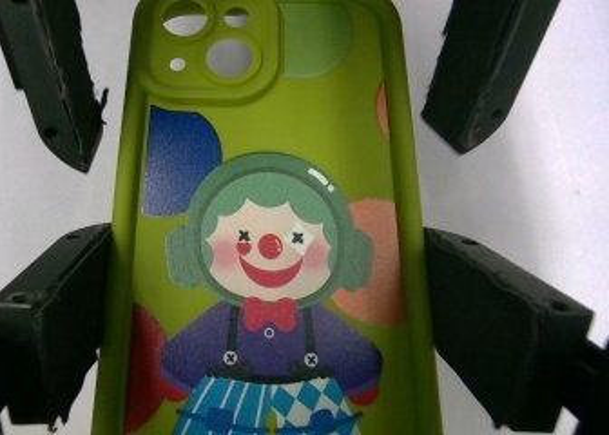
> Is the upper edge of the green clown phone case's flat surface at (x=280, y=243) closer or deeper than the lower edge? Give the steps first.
Normal (right, down, forward): (0.18, -0.24, -0.96)
Result: Deeper
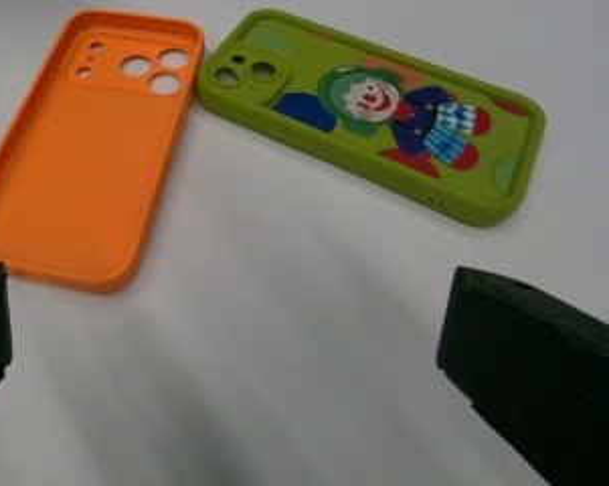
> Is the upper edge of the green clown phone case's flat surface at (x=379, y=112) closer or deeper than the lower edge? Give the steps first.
Normal (right, down, forward): (0.23, -0.49, -0.84)
Result: Deeper
